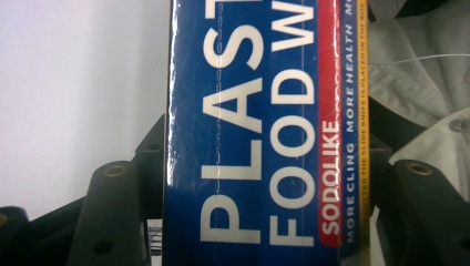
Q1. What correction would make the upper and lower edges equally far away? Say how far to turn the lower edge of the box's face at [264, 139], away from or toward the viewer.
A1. Turn it away from the viewer by 4 degrees

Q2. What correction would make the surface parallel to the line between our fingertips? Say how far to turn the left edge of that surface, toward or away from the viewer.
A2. Turn it toward the viewer by 5 degrees

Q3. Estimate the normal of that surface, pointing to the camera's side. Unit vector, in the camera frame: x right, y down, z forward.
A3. [-0.08, -0.09, -0.99]

